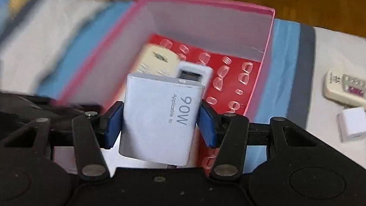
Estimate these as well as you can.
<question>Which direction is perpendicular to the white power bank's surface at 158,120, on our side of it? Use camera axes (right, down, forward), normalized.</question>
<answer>[0.00, 0.15, -0.99]</answer>
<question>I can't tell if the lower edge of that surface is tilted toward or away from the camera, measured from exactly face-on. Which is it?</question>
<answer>Away</answer>
